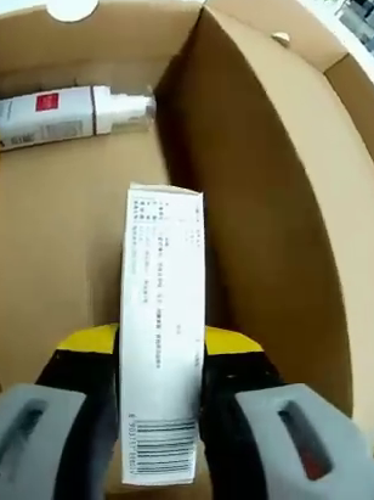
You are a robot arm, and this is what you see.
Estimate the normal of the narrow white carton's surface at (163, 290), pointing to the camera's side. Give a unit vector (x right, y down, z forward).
(0.23, -0.14, -0.96)
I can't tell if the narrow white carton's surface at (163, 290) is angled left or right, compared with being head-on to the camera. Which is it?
right
